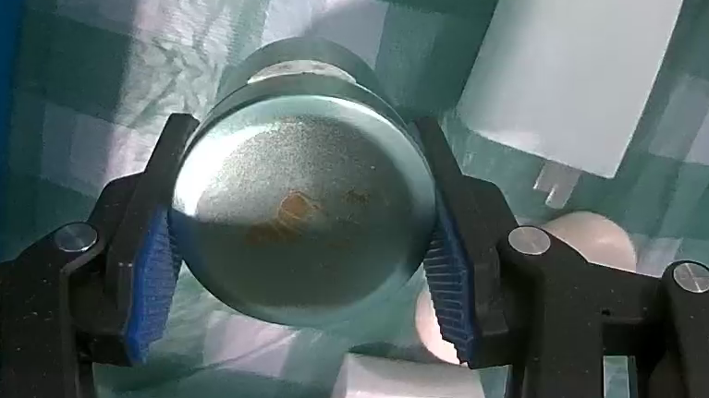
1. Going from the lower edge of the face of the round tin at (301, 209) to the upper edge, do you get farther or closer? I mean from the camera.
closer
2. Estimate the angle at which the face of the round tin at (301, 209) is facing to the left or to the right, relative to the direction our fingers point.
left by 1°
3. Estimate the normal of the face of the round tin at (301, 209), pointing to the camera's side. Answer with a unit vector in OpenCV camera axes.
(0.08, 0.39, -0.92)
